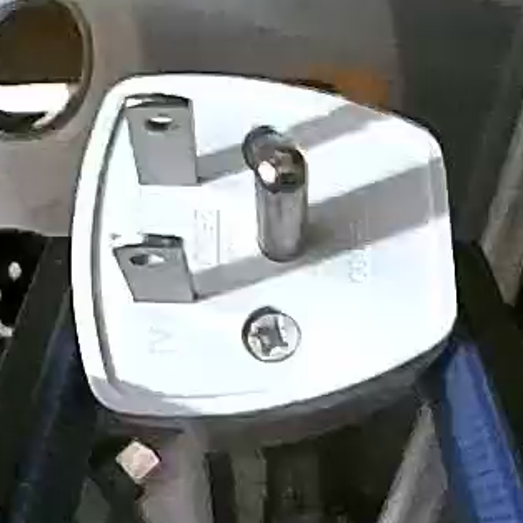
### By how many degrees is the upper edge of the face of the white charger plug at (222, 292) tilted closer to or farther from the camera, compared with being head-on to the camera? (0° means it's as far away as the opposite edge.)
Farther by 19°.

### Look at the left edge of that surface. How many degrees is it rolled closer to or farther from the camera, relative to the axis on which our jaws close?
Closer by 1°.

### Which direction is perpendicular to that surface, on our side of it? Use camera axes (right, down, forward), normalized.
[0.02, -0.36, -0.93]

